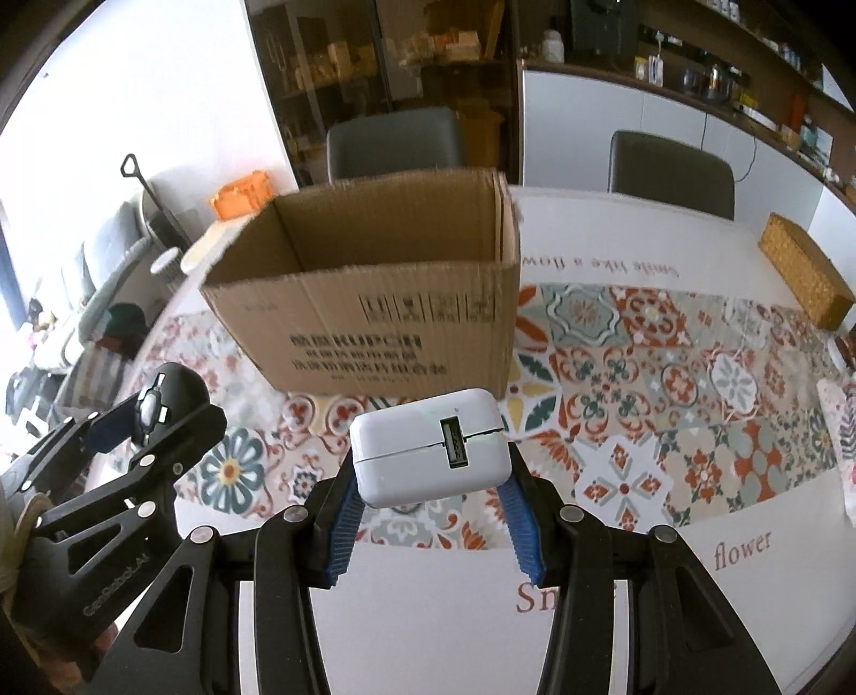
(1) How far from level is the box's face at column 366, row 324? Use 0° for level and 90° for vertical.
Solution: 89°
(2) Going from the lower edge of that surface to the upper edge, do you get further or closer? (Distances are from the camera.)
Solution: Closer
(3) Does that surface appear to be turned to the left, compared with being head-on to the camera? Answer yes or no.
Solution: Yes
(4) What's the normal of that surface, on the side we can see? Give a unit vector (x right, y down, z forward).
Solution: [-0.11, 0.79, -0.60]
